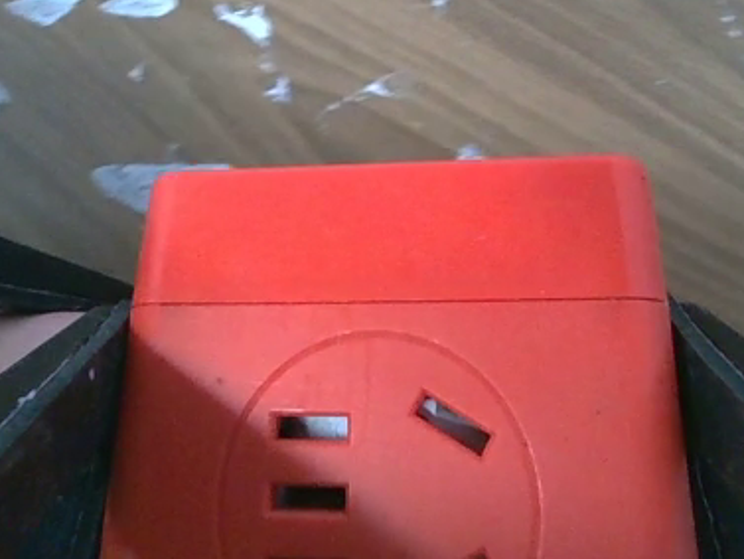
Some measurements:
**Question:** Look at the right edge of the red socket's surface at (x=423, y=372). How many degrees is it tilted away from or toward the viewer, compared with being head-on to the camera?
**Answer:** Toward the viewer by 6 deg

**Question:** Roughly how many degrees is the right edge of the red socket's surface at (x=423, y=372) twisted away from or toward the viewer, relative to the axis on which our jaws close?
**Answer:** Toward the viewer by 8 deg

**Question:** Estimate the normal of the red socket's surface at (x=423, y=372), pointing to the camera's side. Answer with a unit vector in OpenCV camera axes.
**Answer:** (-0.16, -0.19, -0.97)

